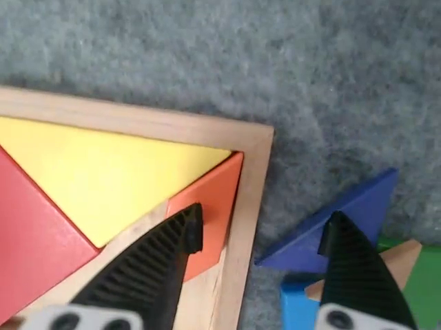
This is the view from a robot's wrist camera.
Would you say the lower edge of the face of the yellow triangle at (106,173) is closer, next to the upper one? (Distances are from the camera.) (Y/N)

N

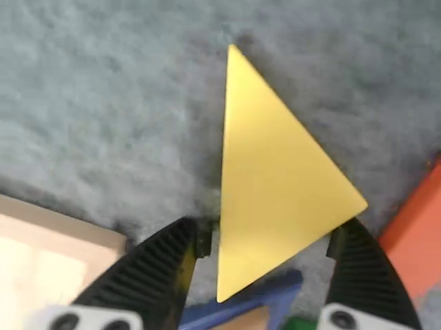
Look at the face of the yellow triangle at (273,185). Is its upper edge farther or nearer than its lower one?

nearer

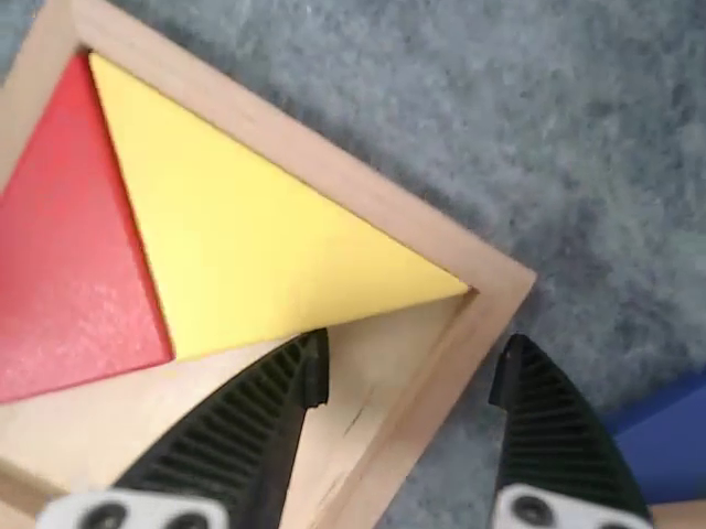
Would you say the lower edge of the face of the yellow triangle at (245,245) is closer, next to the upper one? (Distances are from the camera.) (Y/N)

N

